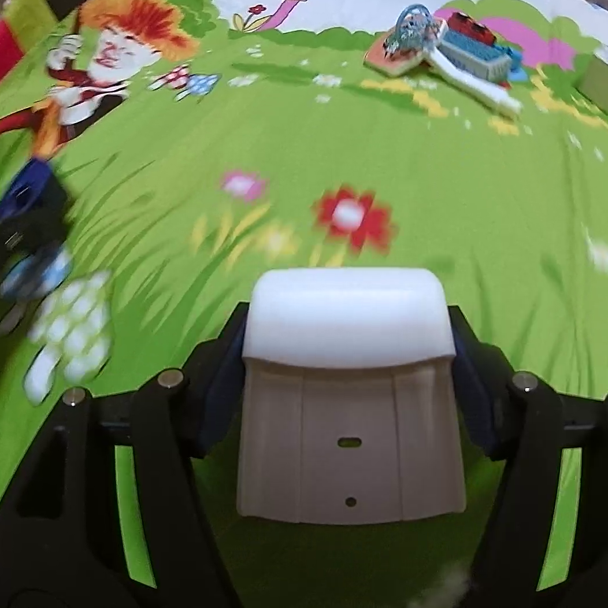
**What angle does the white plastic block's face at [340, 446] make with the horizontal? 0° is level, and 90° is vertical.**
5 degrees.

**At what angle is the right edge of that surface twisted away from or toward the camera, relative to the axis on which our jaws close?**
5 degrees away.

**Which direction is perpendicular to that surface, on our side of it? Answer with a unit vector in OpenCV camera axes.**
[-0.01, -0.42, -0.91]

